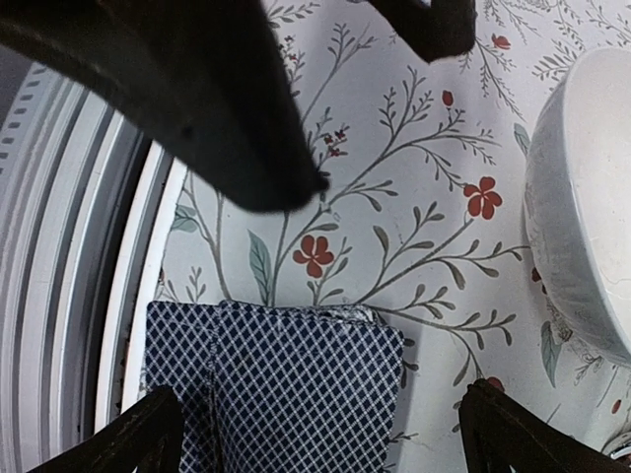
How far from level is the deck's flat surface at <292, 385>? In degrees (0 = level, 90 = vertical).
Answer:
3 degrees
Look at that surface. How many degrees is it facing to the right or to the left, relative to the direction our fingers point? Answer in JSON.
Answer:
{"direction": "none", "degrees": 0}
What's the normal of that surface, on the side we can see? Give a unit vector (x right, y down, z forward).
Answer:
[-0.01, -0.16, -0.99]
